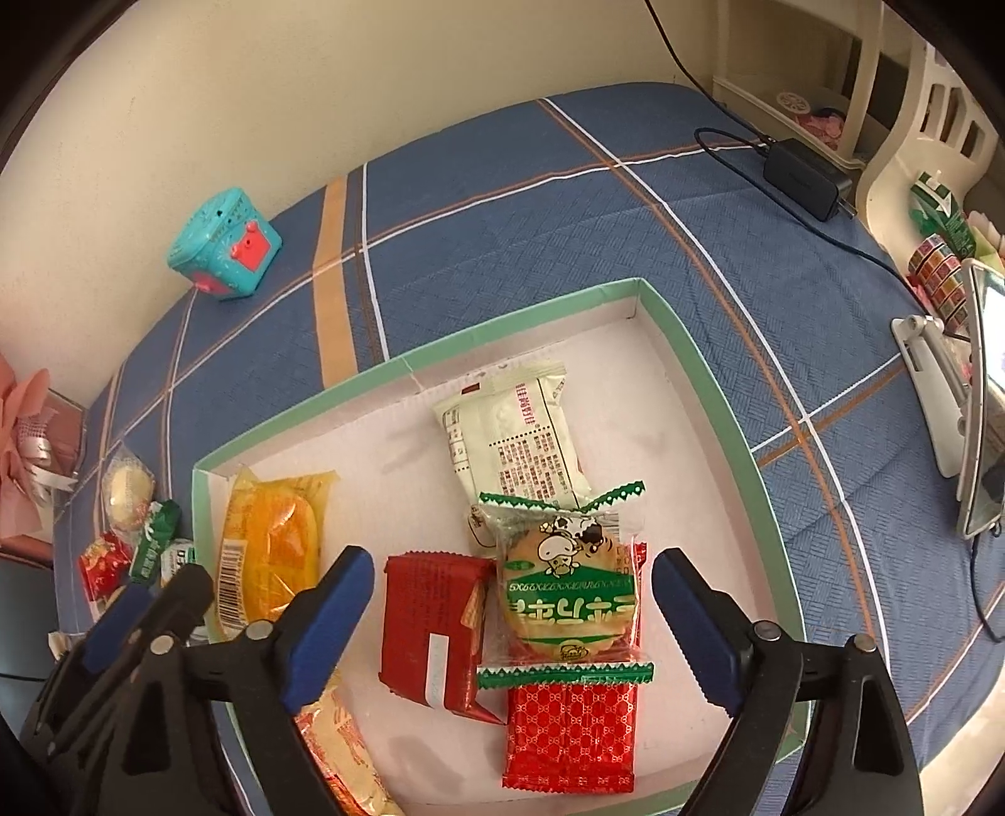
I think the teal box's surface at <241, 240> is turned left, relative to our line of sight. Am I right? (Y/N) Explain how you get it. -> Normal (right, down, forward): x=0.96, y=0.19, z=-0.22
Result: N
